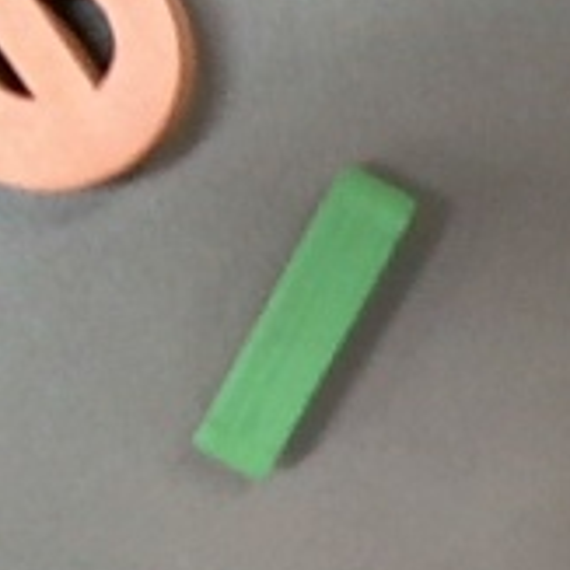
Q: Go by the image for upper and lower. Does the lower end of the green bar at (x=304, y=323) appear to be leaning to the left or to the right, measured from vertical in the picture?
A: left
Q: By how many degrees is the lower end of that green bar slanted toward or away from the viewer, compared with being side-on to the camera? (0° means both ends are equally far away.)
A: 10° away
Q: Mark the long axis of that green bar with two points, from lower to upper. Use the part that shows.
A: (x=224, y=465) and (x=385, y=182)
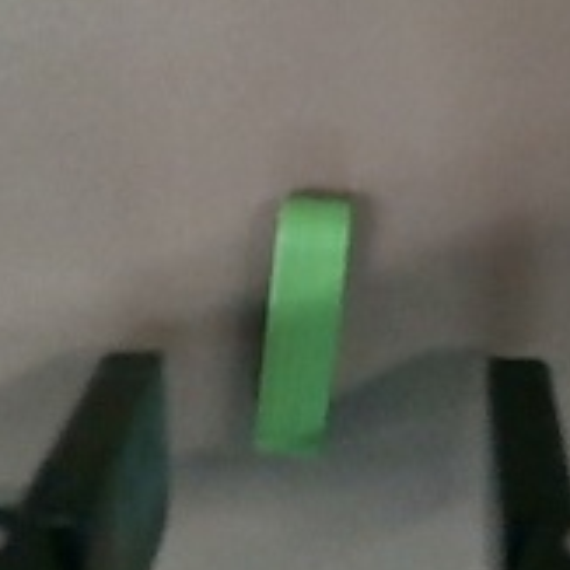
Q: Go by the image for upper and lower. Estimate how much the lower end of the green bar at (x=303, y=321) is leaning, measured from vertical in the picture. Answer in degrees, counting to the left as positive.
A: 7
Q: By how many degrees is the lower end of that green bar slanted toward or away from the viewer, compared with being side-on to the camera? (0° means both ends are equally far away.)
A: 22° away
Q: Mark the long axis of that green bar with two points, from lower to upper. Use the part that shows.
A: (x=287, y=454) and (x=318, y=194)
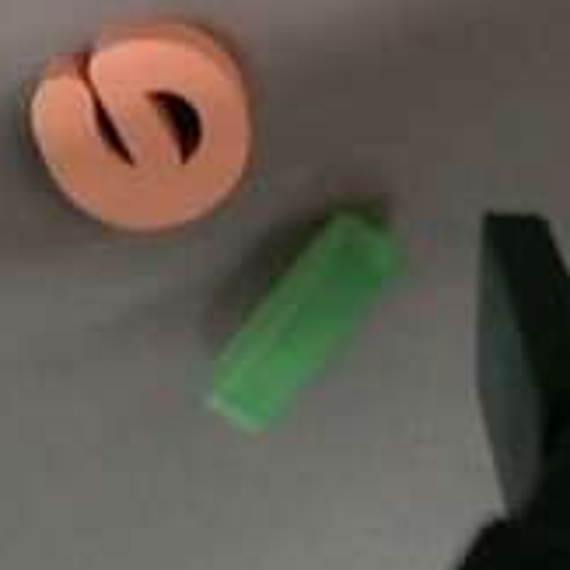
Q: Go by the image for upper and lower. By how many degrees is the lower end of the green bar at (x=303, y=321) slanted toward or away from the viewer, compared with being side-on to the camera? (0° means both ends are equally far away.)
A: 20° away
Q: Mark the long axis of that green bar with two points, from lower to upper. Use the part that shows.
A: (x=221, y=417) and (x=382, y=229)
